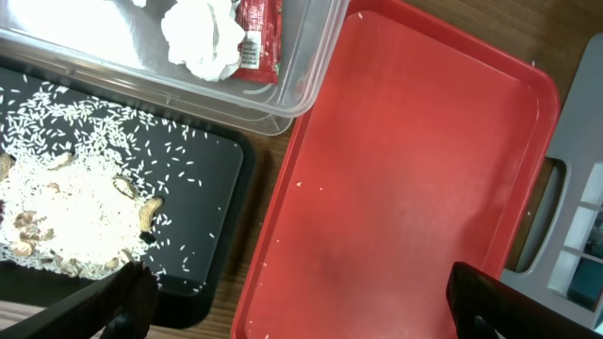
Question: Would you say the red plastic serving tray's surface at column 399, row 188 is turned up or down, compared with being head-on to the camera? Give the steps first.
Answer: Normal (right, down, forward): (0.21, 0.11, -0.97)
Result: down

